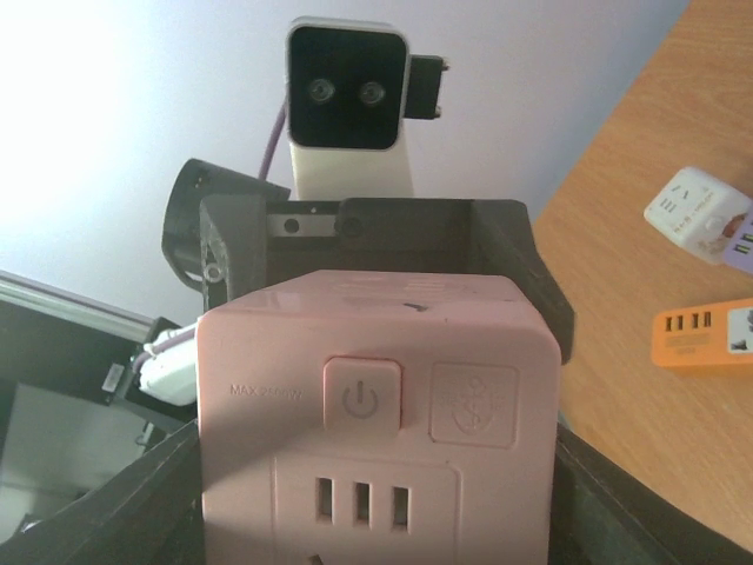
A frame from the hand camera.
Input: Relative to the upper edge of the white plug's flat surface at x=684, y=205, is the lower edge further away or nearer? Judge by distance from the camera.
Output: nearer
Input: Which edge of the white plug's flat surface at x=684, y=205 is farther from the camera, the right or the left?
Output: the left edge
